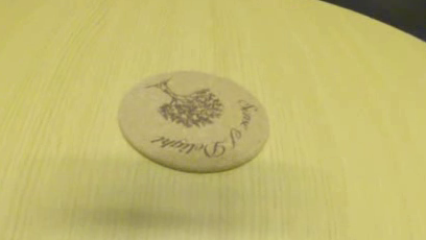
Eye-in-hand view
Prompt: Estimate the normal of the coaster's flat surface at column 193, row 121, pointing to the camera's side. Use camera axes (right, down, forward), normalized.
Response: [0.17, -0.67, -0.72]

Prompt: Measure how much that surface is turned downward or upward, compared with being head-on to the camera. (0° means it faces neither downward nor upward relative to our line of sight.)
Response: Up by 42°.

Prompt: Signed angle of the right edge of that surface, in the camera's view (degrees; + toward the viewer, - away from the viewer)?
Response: -9

